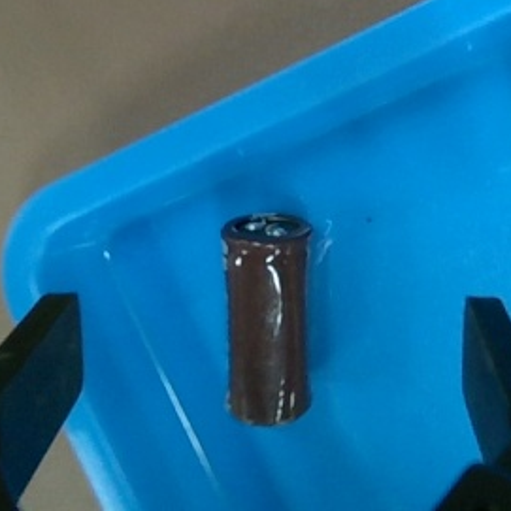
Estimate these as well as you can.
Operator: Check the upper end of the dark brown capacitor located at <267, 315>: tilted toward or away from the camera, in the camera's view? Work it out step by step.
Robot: Ends: upper <263, 214>; lower <272, 425>
Axis, lower to upper (right, down, forward): [-0.05, -0.94, -0.34]
Result: Toward the camera.
